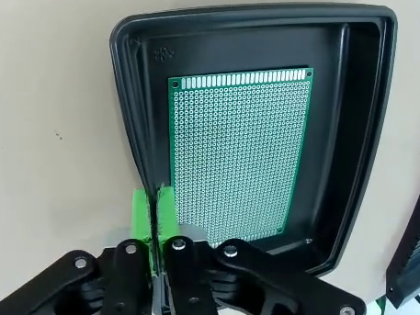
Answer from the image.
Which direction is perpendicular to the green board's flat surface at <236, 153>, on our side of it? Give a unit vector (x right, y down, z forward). x=0.30, y=0.51, z=-0.80
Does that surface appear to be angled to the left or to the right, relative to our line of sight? right
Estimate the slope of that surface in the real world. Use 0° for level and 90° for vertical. 2°
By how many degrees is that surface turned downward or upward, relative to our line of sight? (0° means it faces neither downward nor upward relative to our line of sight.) down by 33°
